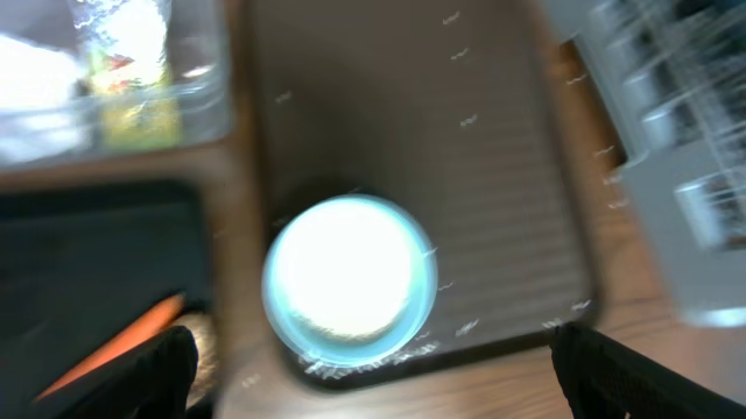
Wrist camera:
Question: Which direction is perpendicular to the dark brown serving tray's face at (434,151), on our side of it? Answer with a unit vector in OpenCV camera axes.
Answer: [0.16, -0.23, -0.96]

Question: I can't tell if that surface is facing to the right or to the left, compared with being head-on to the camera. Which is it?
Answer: right

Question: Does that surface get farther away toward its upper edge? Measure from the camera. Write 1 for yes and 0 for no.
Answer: 1

